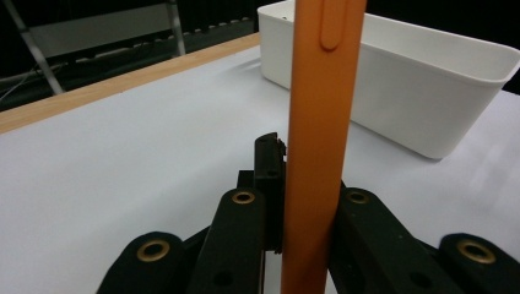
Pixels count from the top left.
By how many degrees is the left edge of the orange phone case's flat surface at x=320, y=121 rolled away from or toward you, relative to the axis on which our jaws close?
2° away
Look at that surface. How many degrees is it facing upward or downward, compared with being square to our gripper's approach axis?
5° down
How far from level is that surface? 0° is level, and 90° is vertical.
70°
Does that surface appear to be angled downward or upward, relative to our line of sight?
Down
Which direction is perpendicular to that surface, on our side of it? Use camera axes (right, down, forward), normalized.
[-0.03, 0.38, -0.93]
